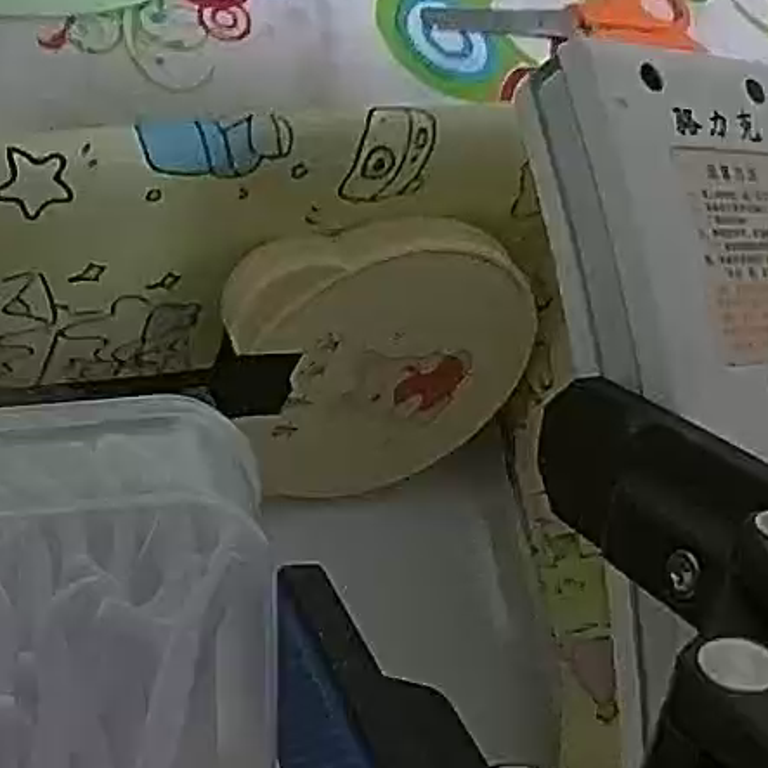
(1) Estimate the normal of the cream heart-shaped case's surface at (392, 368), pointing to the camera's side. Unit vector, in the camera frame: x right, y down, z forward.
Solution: [0.40, 0.67, -0.62]
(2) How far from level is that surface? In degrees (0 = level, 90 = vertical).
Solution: 65°.
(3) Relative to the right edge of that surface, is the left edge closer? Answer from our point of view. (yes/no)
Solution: Yes.
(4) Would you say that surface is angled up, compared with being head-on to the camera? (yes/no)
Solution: No.
